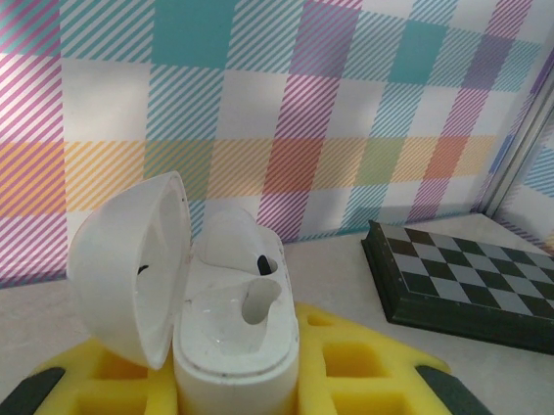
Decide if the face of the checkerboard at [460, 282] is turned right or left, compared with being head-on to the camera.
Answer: Right.
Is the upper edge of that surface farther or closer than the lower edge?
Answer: Farther.
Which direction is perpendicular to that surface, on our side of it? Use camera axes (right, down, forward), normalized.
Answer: x=0.22, y=-0.84, z=-0.49
